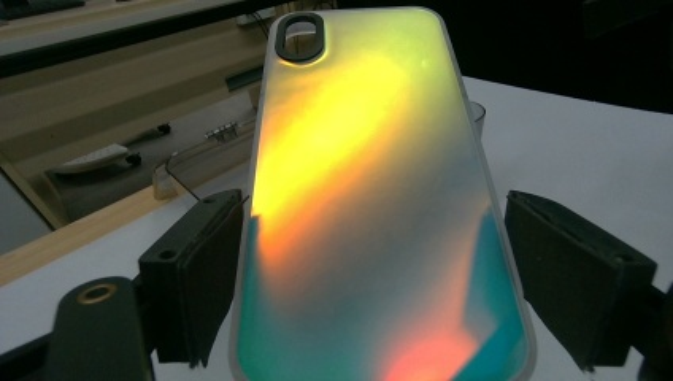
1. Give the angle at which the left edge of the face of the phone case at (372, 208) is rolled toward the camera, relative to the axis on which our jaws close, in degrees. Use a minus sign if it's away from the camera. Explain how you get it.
Normal (right, down, forward): (-0.04, -0.44, -0.90)
Line between the fingertips: (1.00, 0.01, 0.00)
Result: -2
